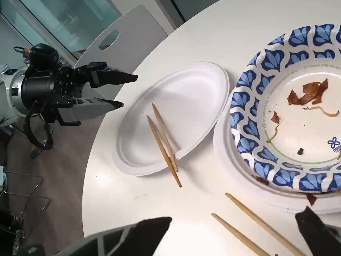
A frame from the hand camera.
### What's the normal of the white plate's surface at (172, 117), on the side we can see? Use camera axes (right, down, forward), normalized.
x=-0.59, y=-0.58, z=-0.57

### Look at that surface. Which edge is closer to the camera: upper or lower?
Lower

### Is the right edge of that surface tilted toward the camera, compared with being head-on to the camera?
Yes

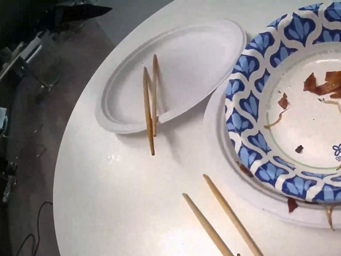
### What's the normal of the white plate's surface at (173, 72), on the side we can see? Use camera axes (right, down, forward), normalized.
x=-0.51, y=-0.60, z=-0.62

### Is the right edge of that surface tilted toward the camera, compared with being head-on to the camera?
Yes

